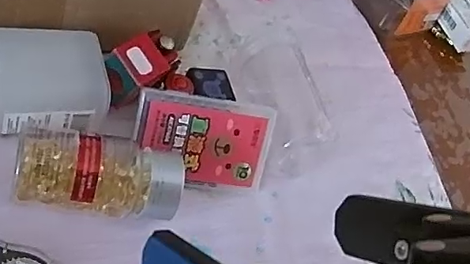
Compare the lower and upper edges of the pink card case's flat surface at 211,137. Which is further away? lower
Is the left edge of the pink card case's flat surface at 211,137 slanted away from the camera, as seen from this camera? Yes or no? no
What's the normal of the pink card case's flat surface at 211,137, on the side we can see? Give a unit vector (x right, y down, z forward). x=0.32, y=0.26, z=-0.91
